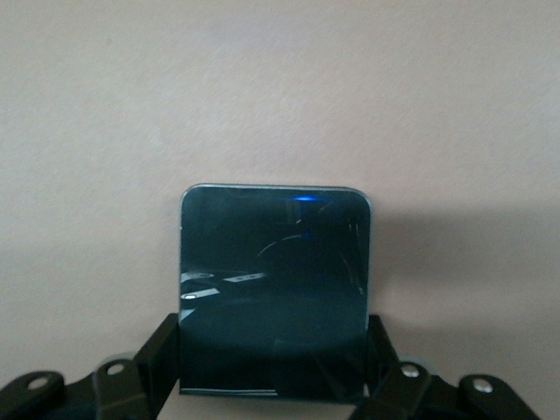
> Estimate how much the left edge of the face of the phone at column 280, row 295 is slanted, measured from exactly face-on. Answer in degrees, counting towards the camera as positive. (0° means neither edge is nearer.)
-4
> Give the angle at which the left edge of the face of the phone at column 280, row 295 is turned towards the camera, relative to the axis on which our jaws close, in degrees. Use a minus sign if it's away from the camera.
-2
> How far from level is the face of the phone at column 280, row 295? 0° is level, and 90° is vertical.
4°
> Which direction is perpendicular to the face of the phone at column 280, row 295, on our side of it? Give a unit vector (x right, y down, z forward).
x=-0.08, y=0.05, z=-1.00
